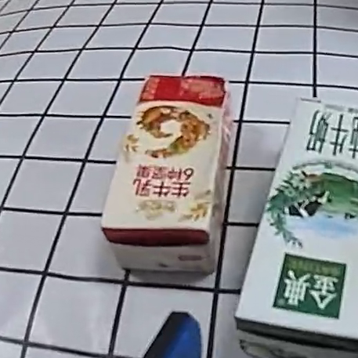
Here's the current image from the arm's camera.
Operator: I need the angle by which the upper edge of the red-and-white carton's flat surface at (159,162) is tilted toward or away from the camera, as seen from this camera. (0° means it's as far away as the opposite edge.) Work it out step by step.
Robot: Normal (right, down, forward): x=-0.07, y=-0.65, z=-0.75
Result: 43° away
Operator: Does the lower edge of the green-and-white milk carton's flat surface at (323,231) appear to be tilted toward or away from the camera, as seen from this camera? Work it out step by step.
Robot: Normal (right, down, forward): x=-0.17, y=-0.63, z=-0.75
Result: Toward
